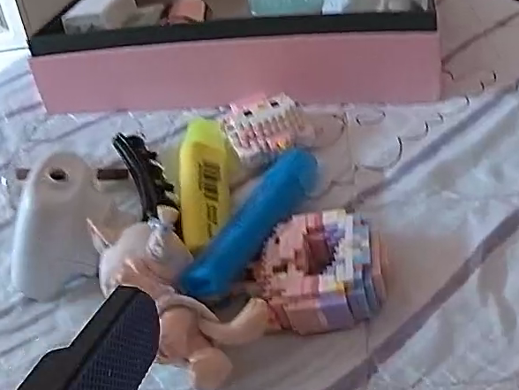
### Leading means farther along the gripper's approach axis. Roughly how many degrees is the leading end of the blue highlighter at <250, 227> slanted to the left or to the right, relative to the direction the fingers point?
To the right by 15°.

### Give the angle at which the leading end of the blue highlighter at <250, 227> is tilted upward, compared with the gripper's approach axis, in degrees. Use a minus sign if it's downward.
11

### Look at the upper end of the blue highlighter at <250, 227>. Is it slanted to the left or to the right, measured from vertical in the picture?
To the right.

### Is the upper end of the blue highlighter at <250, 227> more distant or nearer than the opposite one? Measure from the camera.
More distant.

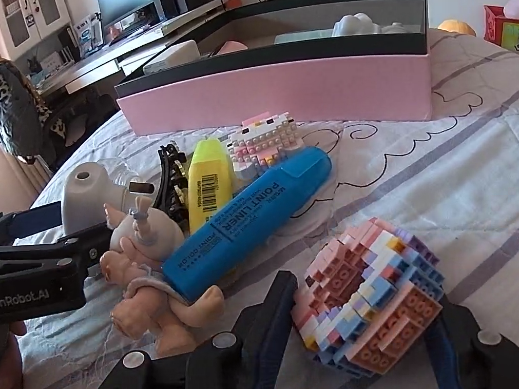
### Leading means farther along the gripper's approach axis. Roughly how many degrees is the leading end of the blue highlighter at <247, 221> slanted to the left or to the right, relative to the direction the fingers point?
To the right by 34°.

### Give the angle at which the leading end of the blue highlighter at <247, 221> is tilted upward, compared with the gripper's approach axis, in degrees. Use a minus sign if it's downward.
25

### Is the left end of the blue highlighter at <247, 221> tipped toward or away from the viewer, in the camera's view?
Toward the viewer.

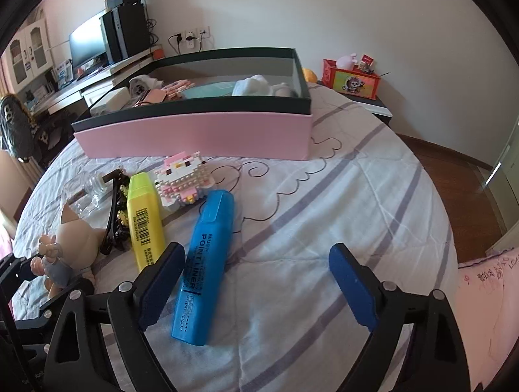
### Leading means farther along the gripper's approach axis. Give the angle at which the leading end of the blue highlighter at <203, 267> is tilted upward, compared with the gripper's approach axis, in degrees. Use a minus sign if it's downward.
38

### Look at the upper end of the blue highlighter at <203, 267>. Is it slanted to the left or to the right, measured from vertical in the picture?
To the right.

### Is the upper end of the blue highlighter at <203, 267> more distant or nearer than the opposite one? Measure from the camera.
More distant.

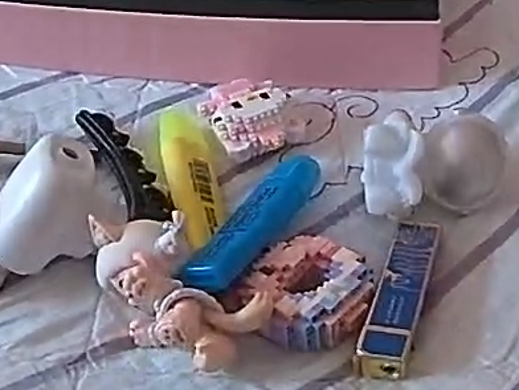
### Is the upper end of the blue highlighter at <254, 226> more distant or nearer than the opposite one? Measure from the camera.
More distant.

